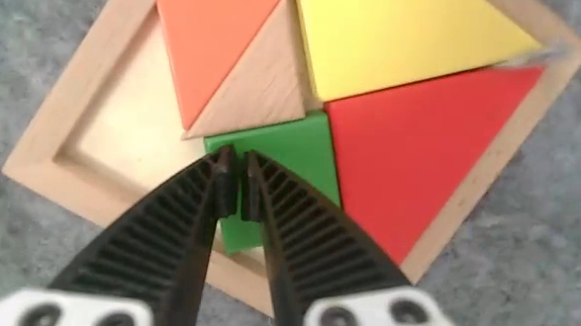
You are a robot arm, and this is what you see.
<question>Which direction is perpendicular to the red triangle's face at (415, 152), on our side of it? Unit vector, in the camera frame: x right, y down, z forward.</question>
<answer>[0.17, 0.37, -0.91]</answer>
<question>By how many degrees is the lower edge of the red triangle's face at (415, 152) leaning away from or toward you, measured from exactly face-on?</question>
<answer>22° away</answer>
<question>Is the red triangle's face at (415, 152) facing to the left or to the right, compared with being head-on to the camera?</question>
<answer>right</answer>
